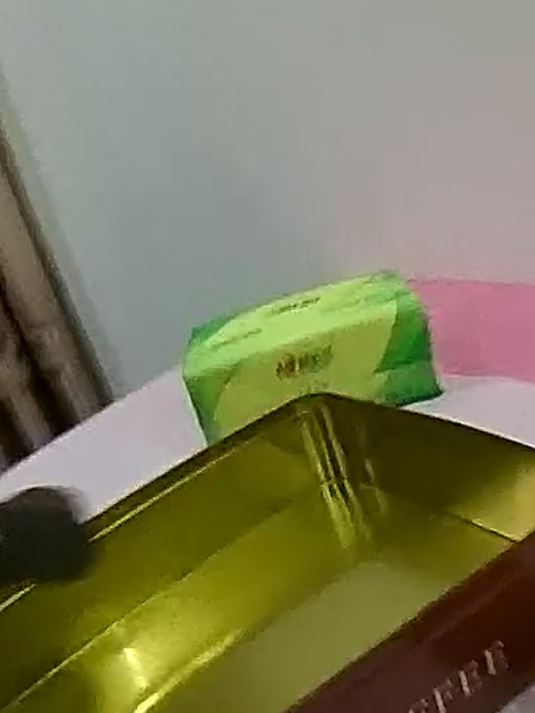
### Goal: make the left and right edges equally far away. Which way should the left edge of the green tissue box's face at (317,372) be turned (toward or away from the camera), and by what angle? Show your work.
Normal (right, down, forward): [0.03, 0.24, -0.97]
Result: Turn it 5 deg away from the camera

